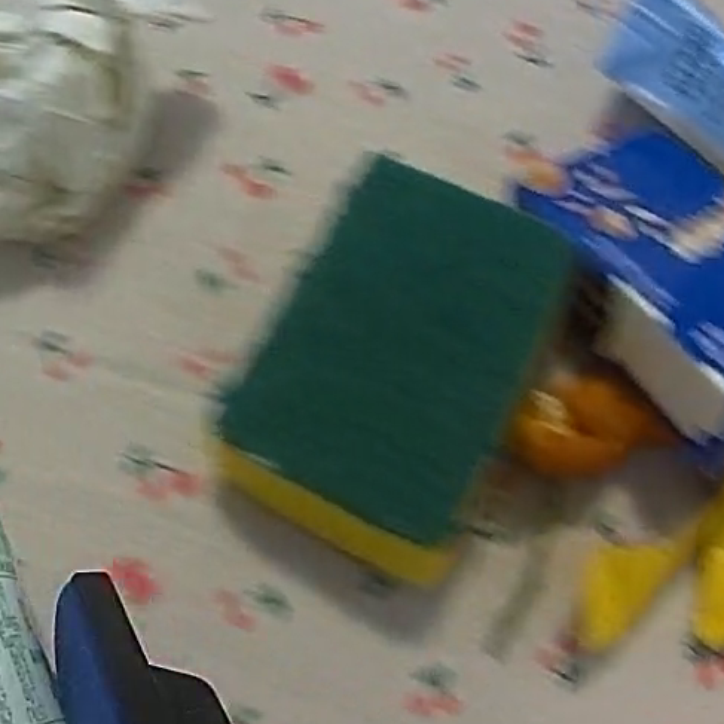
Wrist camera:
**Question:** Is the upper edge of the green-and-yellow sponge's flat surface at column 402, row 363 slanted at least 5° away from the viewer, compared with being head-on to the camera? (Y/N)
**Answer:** Y

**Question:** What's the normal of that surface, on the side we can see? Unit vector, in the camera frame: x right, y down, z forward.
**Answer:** x=0.07, y=-0.47, z=-0.88

